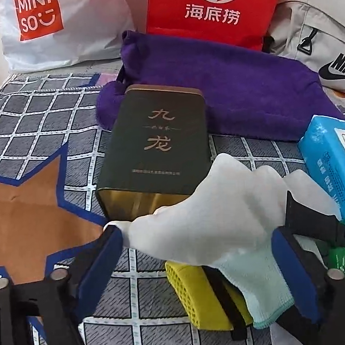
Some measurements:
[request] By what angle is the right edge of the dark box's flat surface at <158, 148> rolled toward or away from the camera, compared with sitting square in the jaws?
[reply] Away by 8 degrees
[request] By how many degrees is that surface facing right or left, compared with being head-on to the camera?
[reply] Right by 2 degrees
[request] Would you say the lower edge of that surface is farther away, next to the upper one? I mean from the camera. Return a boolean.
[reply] False
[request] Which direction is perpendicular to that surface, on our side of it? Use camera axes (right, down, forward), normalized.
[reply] x=0.06, y=-0.58, z=-0.81
